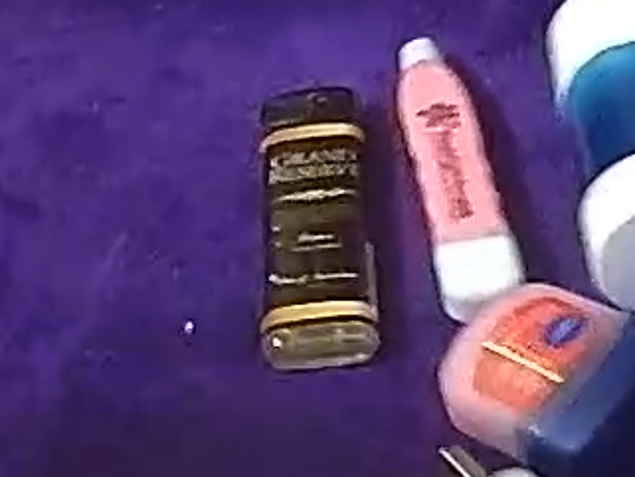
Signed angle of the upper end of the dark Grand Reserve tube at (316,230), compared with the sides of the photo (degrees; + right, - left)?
-1

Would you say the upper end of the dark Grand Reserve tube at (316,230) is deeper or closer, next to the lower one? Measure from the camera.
deeper

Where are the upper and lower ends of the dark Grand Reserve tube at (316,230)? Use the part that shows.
(315,87) and (319,372)

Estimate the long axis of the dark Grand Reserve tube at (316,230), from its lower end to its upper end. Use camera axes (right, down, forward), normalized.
[-0.01, -0.71, 0.70]

